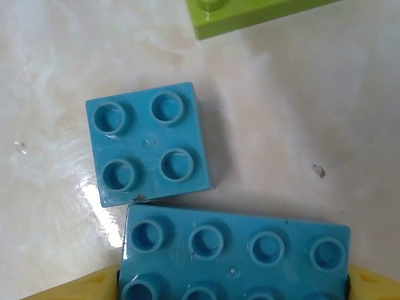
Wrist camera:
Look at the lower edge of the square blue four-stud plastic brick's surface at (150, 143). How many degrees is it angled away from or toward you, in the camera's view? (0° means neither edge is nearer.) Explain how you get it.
Normal (right, down, forward): [-0.10, -0.14, -0.99]
Result: toward me by 9 deg
